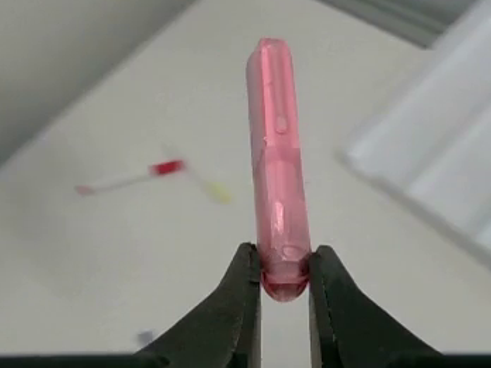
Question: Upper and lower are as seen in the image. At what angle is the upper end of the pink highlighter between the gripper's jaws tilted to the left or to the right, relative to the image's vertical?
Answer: To the left by 5 deg.

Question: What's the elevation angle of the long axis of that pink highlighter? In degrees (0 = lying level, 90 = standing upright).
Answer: 1 deg.

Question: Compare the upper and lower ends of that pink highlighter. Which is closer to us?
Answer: The lower end.

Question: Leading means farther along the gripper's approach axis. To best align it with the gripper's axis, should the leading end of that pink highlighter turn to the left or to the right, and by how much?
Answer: Turn it to the right by 4 deg.

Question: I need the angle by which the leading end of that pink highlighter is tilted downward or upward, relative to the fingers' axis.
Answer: Upward by 7 deg.

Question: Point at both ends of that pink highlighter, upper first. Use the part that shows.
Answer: (267, 38) and (289, 300)

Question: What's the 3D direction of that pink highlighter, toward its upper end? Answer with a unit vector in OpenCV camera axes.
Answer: x=-0.03, y=-0.83, z=0.55

